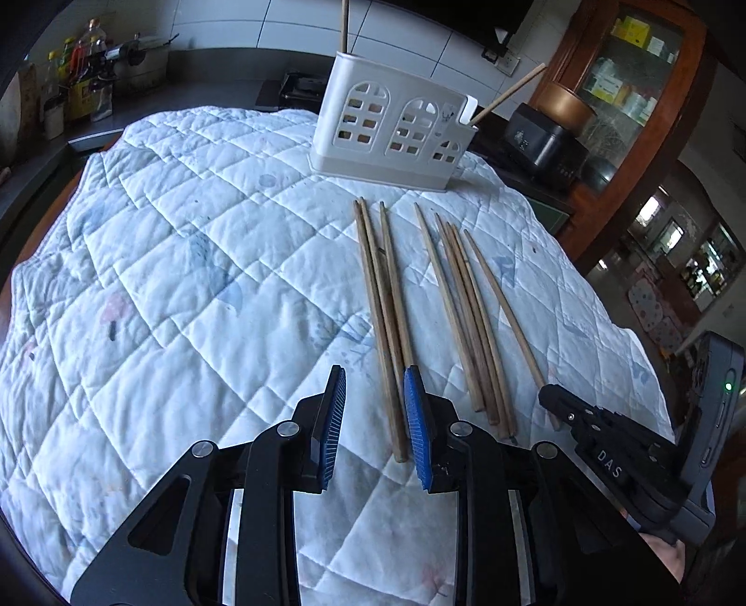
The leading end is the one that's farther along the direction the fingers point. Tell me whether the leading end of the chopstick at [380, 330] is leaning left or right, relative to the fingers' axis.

Left.

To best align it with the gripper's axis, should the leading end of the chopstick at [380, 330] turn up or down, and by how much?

Turn it down by 37 deg.

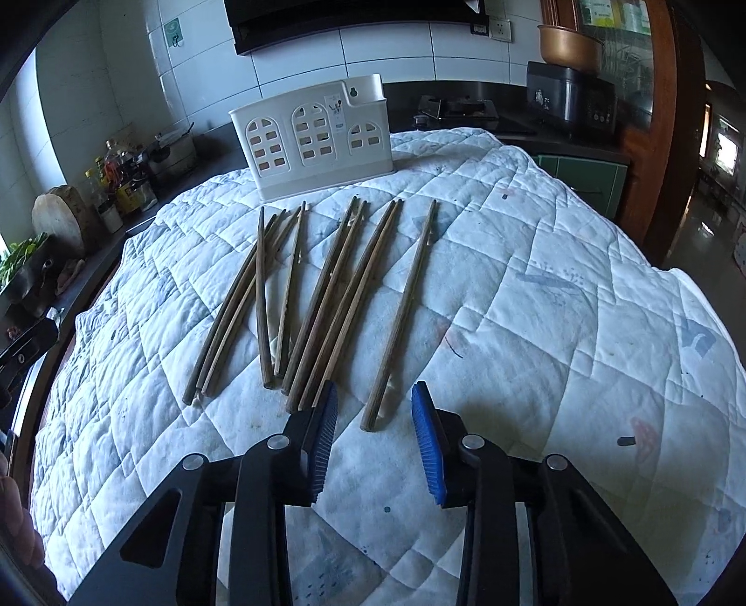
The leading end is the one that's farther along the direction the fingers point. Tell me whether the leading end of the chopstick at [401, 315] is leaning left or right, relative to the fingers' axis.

Right.

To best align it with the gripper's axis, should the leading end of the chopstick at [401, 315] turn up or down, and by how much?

Turn it down by 37 deg.

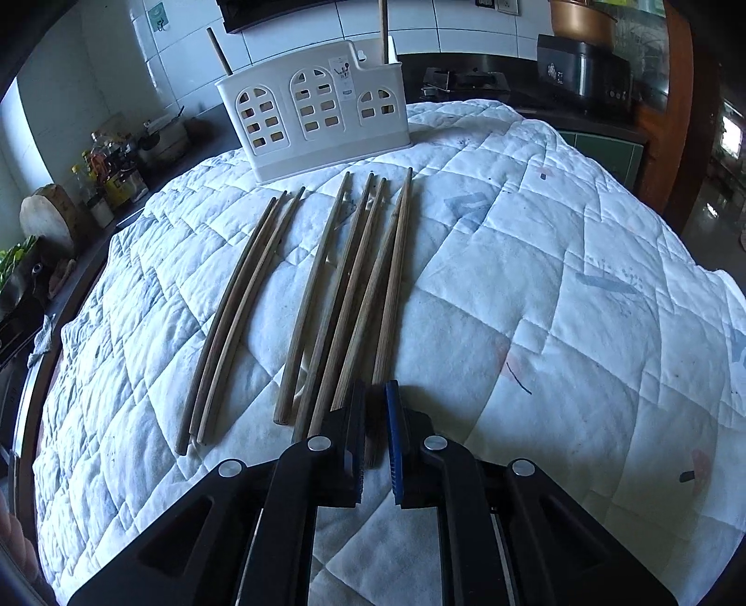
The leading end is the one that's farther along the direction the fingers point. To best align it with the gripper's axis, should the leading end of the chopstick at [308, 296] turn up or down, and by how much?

Turn it down by 40 deg.

